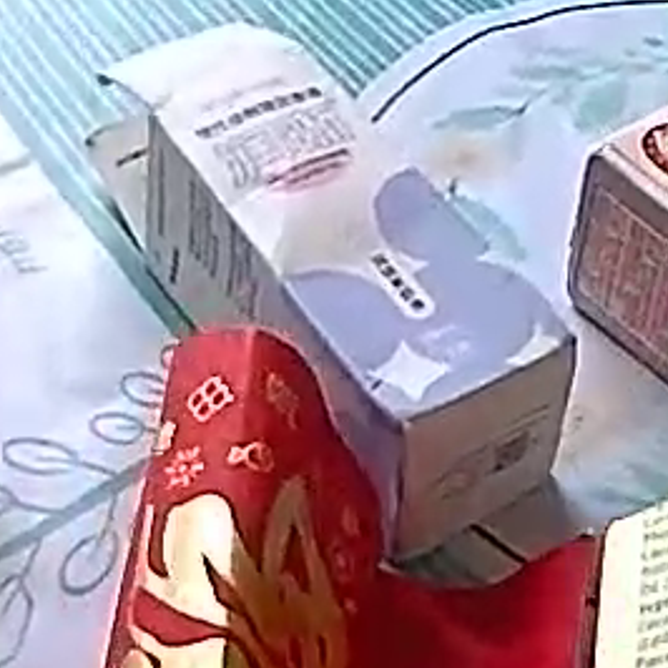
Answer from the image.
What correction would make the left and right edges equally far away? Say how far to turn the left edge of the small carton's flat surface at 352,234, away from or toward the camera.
turn it away from the camera by 5°
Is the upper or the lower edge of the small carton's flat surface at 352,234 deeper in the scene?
upper
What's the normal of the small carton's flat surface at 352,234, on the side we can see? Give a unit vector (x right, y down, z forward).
(0.05, -0.67, -0.74)
